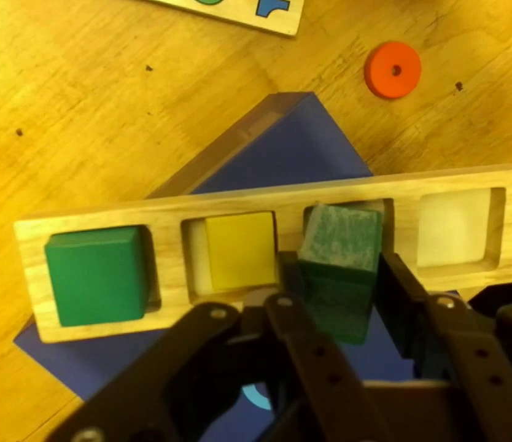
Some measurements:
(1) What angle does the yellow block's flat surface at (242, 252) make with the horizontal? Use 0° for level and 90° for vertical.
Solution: 0°
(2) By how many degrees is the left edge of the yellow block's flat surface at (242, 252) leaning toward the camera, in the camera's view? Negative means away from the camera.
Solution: 6
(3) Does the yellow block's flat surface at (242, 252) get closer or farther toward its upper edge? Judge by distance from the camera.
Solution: closer
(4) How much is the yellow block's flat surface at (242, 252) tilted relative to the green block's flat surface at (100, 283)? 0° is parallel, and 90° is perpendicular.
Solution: 7°
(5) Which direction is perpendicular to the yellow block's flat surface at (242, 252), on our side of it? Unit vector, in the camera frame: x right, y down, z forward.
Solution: x=0.13, y=0.27, z=-0.95
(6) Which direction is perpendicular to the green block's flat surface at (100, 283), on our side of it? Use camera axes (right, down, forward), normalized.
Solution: x=0.04, y=0.35, z=-0.93
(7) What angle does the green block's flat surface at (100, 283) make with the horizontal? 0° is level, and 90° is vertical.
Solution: 7°
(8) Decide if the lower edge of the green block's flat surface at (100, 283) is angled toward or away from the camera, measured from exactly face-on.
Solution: away from the camera
